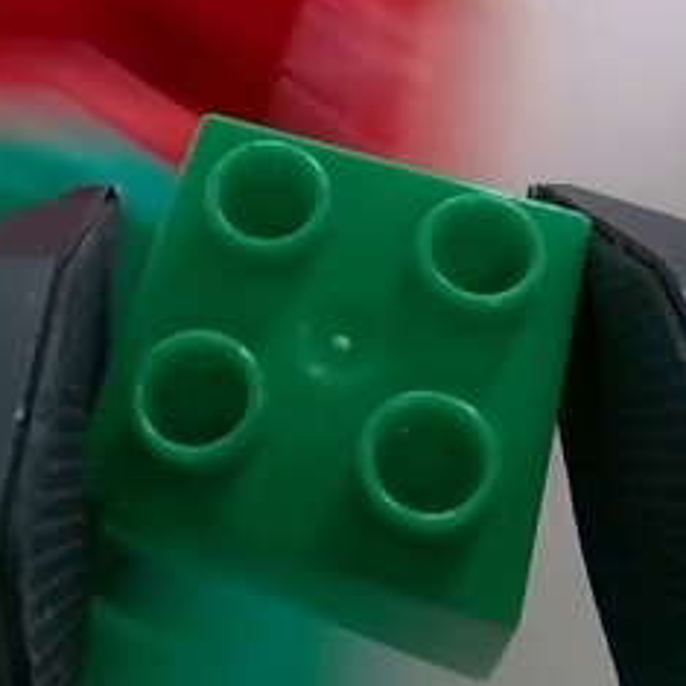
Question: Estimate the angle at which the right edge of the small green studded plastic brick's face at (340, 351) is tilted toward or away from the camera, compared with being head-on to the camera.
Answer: 0 deg

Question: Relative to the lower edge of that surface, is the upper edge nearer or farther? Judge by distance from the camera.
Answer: farther

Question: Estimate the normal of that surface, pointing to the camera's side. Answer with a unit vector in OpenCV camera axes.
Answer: [0.01, -0.24, -0.97]

